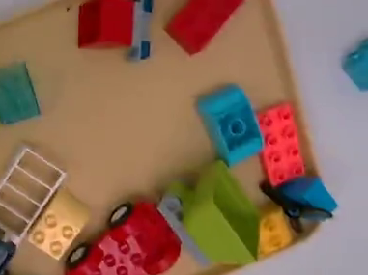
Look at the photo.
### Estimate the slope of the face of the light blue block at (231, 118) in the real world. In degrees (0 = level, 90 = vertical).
6°

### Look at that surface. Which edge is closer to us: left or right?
Left

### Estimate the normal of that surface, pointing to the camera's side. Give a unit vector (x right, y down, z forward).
(0.26, 0.04, -0.96)

